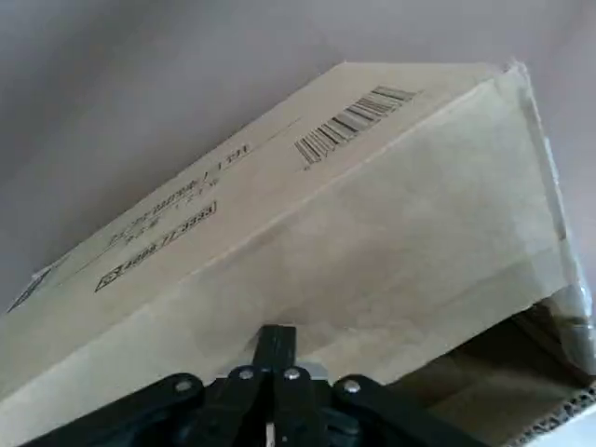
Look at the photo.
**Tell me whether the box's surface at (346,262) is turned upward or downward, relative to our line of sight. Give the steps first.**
Normal (right, down, forward): x=0.14, y=0.39, z=-0.91
Result: down

